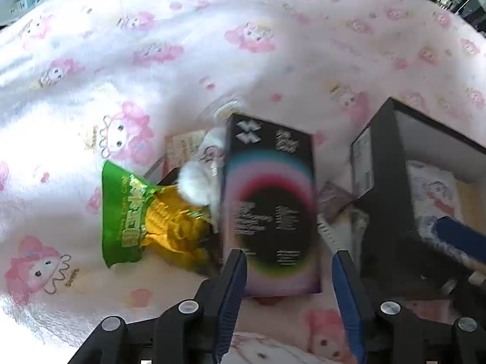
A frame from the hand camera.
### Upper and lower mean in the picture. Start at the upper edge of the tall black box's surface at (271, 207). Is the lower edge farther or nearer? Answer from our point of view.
nearer

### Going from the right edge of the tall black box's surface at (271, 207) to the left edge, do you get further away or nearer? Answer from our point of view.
nearer

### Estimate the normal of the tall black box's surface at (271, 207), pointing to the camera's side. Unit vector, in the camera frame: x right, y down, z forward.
x=0.35, y=-0.31, z=-0.88

